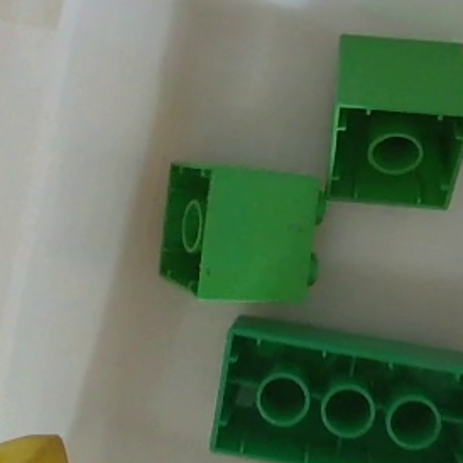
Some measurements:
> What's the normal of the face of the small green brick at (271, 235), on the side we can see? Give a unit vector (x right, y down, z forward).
[0.45, 0.16, -0.88]
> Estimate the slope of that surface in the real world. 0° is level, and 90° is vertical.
36°
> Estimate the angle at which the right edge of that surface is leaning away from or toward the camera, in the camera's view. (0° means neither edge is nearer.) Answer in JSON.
{"direction": "away", "degrees": 30}
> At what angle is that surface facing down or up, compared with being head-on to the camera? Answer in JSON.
{"direction": "down", "degrees": 11}
